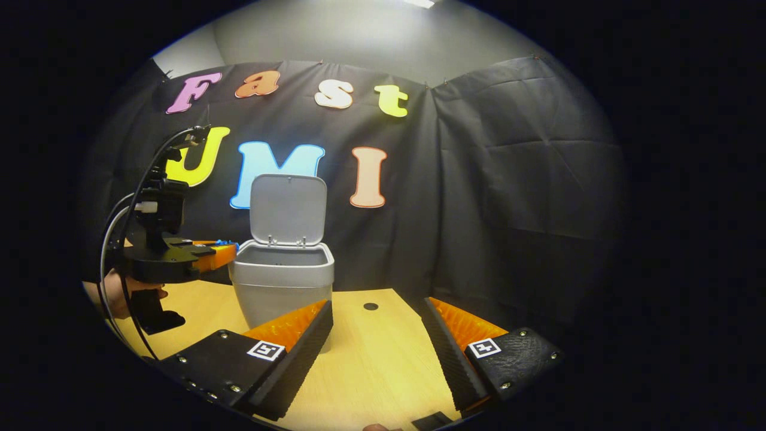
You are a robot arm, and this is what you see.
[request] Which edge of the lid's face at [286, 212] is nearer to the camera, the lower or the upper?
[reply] the upper edge
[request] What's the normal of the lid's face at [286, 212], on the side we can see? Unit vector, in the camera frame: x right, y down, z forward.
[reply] [0.45, 0.18, -0.87]
